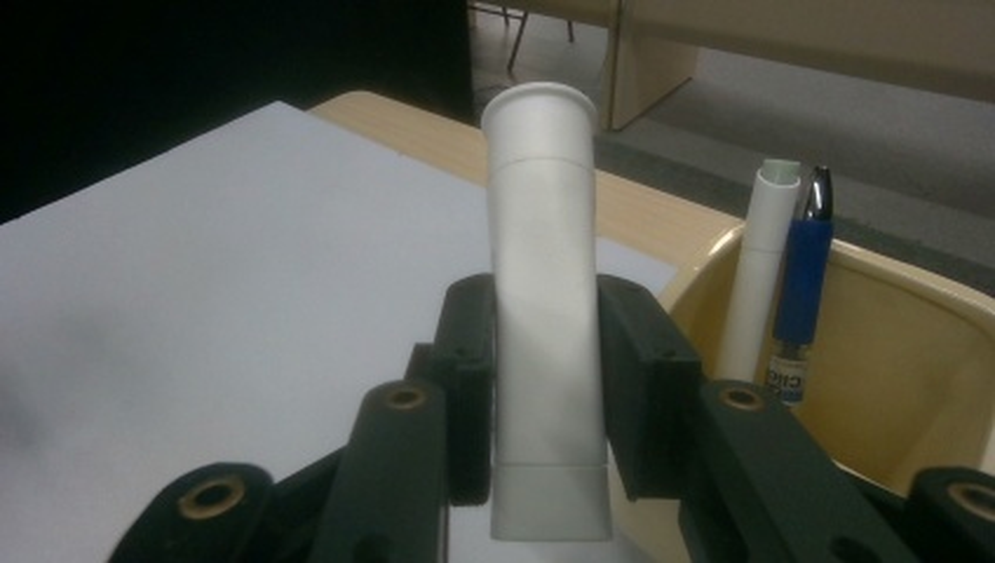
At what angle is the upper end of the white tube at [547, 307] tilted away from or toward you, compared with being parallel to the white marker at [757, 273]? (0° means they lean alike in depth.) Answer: 31° away
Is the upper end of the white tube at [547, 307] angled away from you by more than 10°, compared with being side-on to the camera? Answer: Yes
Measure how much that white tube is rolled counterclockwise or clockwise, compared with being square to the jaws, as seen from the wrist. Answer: 0°
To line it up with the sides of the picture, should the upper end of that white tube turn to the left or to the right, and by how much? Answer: Turn it 2° right
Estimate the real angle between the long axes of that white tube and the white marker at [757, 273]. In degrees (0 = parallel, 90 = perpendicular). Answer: 32°
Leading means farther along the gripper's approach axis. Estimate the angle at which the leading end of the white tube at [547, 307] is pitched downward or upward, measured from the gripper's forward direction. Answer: 53° up
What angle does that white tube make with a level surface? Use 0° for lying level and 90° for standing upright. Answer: 26°
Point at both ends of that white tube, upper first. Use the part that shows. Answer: [540, 82] and [554, 541]
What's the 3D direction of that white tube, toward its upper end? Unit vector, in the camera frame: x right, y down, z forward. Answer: [0.00, -0.94, 0.33]
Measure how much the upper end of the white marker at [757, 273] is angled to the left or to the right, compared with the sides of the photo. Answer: 12° right
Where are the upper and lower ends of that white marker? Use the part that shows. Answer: [781, 161] and [733, 380]
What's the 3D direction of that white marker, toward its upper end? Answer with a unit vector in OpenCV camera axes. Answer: [0.10, -0.97, -0.21]
